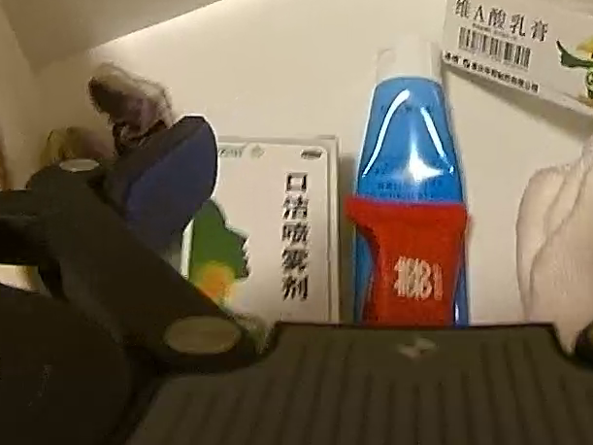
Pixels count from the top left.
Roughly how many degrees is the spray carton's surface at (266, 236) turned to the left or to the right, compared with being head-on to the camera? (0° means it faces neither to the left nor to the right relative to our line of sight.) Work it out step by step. Normal (right, down, forward): x=-0.02, y=-0.39, z=-0.92
Result: Left by 3°
